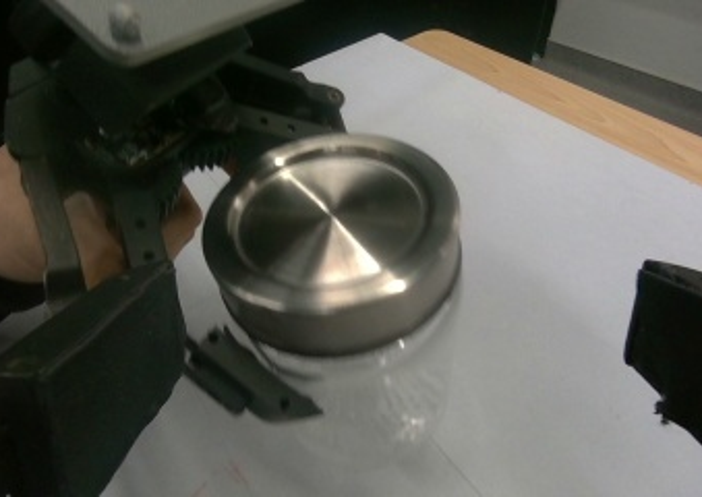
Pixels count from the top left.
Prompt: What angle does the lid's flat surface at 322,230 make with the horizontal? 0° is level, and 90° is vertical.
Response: 1°

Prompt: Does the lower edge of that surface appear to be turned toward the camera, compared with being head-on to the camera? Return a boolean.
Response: true

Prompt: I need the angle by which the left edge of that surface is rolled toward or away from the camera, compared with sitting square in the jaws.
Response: 4° away

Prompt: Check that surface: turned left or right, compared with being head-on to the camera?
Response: left

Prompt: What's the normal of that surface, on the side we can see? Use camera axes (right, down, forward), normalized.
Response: (-0.08, -0.64, -0.77)

